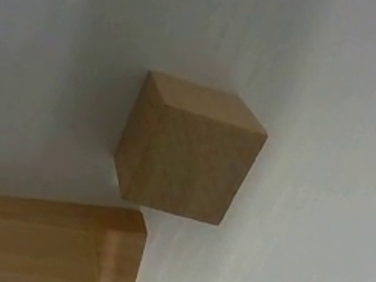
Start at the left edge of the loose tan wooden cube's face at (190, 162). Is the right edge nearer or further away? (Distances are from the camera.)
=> further away
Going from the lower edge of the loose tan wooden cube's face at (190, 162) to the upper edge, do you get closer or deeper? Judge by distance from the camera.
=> closer
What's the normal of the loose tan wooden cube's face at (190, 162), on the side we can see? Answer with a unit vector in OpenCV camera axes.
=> (0.20, 0.38, -0.90)
